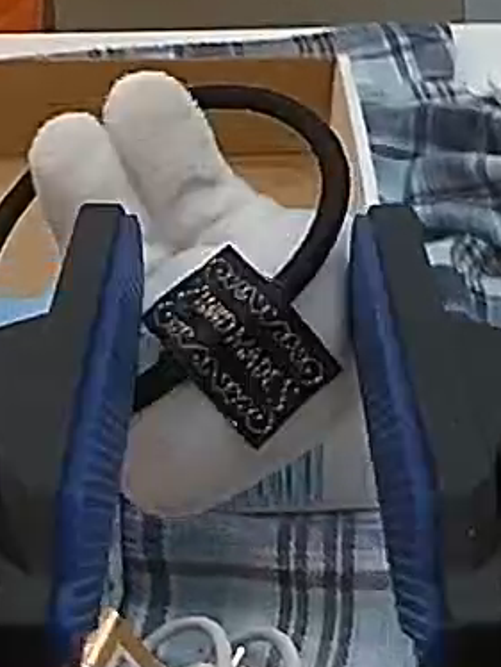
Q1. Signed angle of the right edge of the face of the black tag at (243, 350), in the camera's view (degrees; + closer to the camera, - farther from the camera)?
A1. -6

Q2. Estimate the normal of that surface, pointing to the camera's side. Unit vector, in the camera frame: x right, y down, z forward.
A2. x=0.12, y=-0.04, z=-0.99

